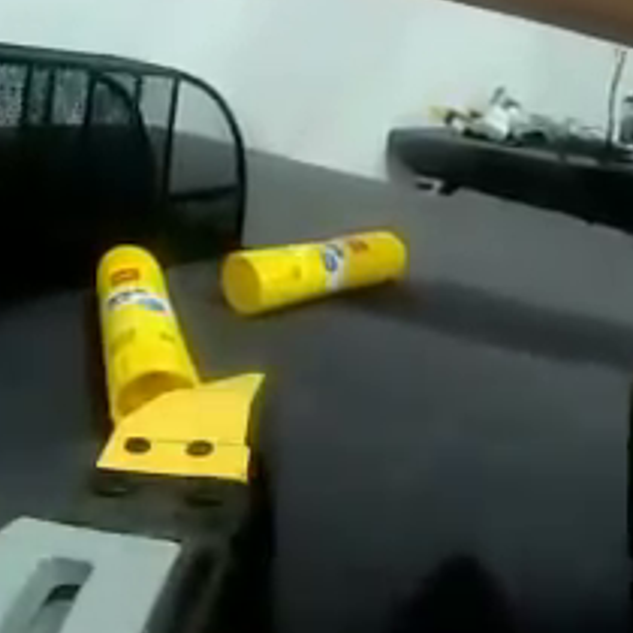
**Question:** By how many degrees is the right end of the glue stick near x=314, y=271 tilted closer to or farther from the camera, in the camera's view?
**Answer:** 44° farther from the camera

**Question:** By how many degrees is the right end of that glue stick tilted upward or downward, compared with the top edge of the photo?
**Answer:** 12° upward

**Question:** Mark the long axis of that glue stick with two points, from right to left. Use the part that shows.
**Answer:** x=405, y=250 and x=222, y=289

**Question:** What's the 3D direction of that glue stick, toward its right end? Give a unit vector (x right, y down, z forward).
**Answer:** [0.71, -0.21, 0.67]

